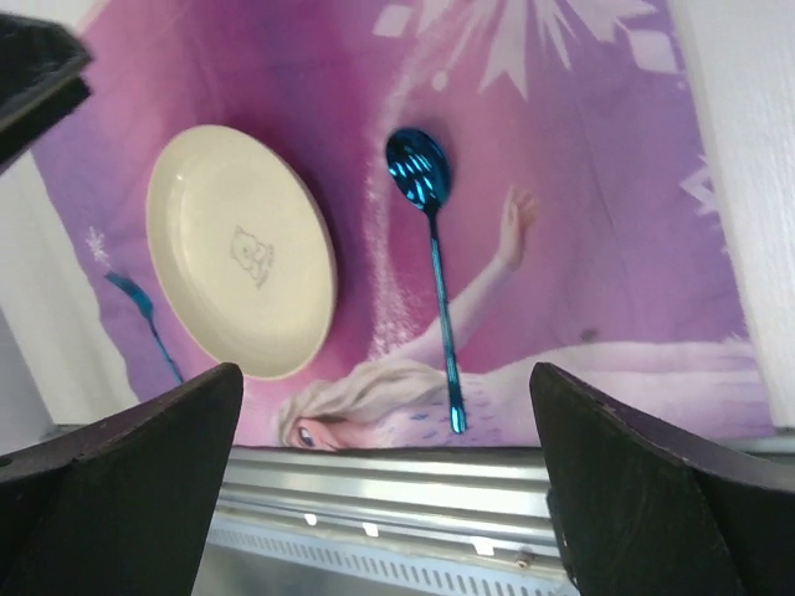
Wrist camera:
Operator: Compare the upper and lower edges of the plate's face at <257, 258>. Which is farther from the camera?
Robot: lower
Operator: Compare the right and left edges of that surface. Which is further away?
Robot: left
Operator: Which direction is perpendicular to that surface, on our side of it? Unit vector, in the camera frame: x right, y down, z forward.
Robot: x=-0.49, y=0.34, z=-0.81
